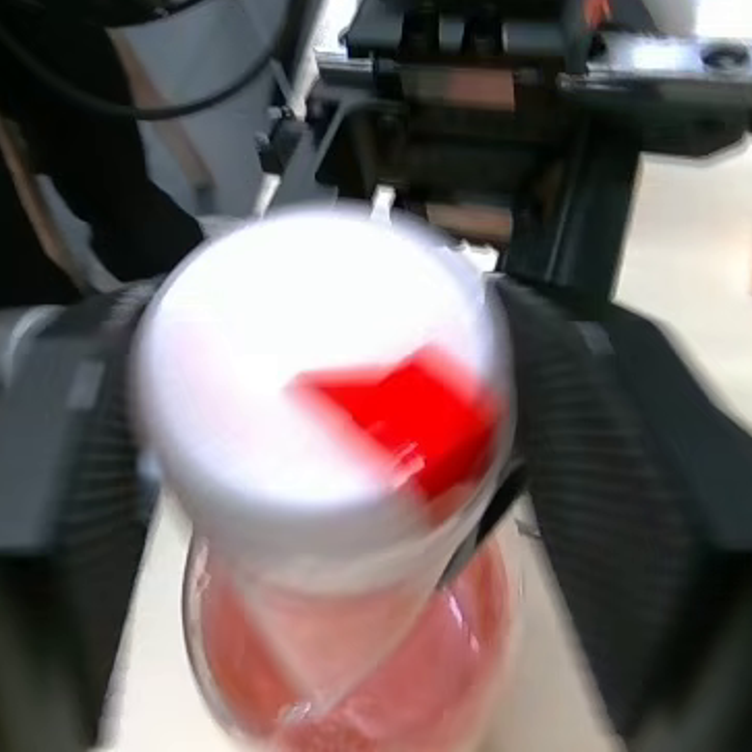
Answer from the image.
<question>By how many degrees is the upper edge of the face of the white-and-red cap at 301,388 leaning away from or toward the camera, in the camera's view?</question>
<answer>Away by 25°</answer>
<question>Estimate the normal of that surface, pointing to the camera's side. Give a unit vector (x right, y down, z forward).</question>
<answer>[0.07, -0.43, -0.90]</answer>
